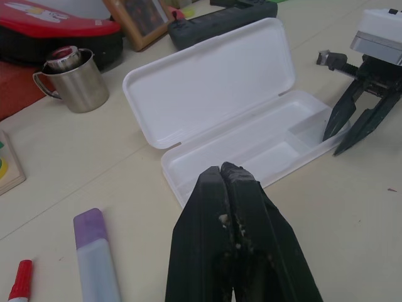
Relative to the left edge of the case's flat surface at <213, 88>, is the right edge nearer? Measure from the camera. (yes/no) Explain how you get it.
Normal (right, down, forward): x=0.33, y=0.24, z=-0.91
Result: No.

